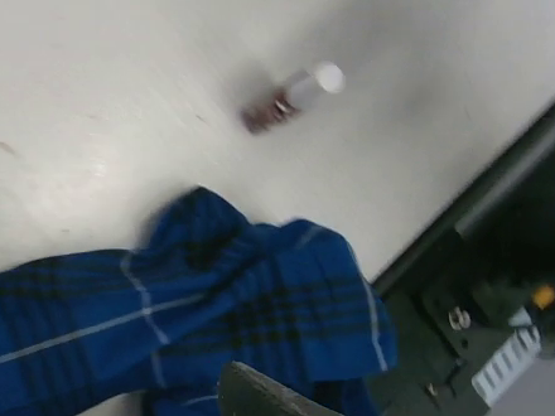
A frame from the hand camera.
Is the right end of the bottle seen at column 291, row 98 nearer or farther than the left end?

nearer

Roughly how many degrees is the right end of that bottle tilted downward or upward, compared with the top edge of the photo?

upward by 32°

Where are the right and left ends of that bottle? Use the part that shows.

column 340, row 67 and column 246, row 127

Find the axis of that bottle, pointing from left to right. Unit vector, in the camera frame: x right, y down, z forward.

x=0.60, y=-0.21, z=-0.77

